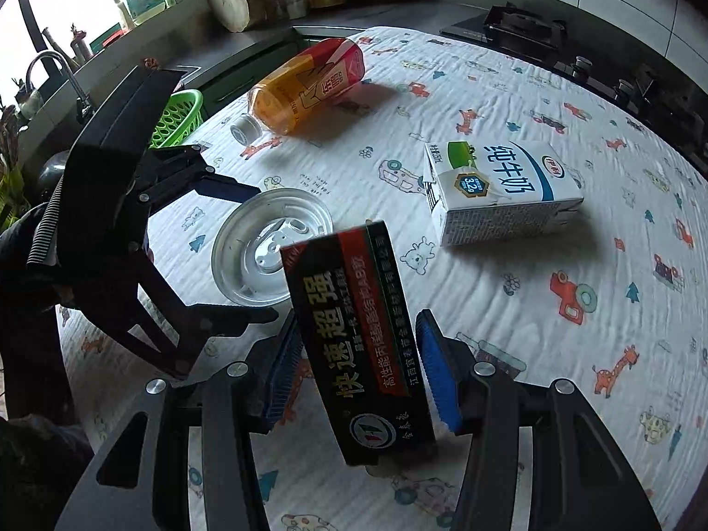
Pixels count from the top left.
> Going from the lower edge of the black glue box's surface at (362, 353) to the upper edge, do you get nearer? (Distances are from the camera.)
Yes
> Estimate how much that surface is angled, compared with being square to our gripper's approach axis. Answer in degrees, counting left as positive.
2
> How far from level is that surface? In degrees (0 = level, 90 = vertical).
33°
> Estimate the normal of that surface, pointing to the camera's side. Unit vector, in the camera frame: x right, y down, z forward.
(-0.04, 0.07, -1.00)
